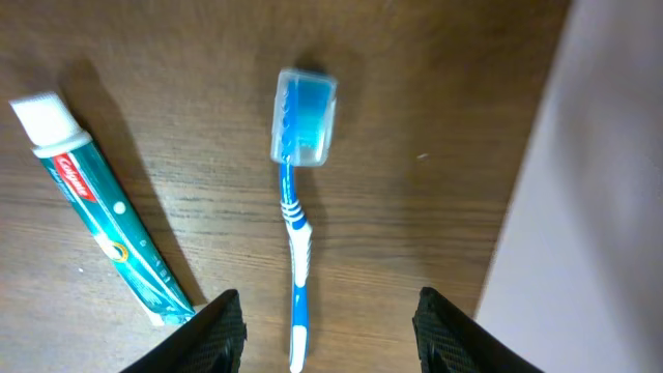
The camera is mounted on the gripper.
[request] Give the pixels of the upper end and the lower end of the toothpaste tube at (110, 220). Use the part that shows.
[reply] (28, 97) and (180, 325)
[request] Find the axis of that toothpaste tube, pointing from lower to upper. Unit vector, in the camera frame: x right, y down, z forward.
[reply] [-0.17, -0.83, -0.53]
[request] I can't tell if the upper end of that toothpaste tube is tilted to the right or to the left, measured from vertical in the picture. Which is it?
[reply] to the left
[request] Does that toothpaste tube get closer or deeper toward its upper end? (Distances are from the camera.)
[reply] closer
